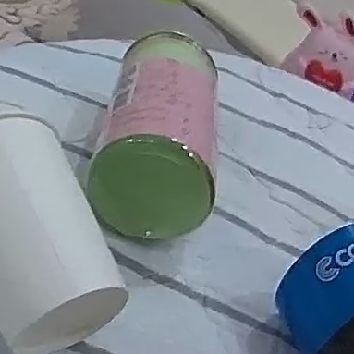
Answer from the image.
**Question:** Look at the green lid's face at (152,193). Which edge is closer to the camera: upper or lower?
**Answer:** Upper.

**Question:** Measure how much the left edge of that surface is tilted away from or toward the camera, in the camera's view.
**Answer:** 5° away.

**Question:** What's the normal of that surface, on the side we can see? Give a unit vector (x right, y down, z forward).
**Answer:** x=-0.04, y=0.53, z=-0.85

